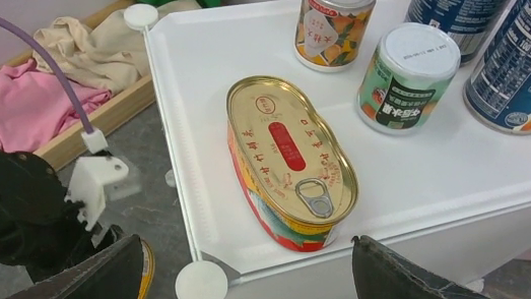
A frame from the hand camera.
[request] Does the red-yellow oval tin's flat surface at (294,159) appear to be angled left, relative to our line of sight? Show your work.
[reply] Normal (right, down, forward): (0.08, -0.66, -0.74)
Result: nope
